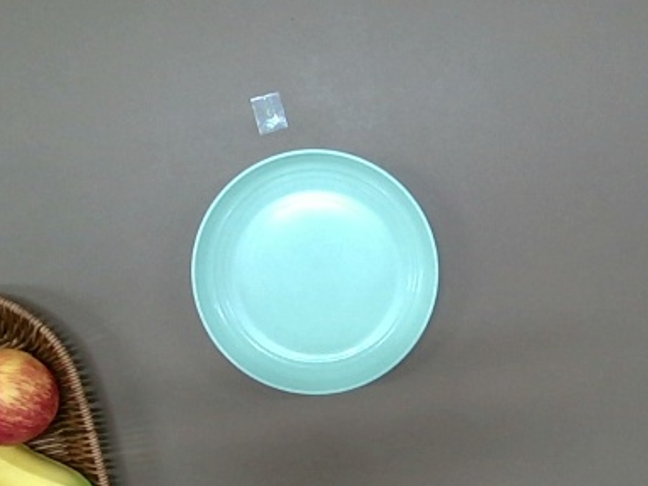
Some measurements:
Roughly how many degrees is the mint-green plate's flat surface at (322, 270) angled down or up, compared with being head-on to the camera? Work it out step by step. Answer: Normal (right, down, forward): (-0.01, 0.01, -1.00)
Result: 3° down
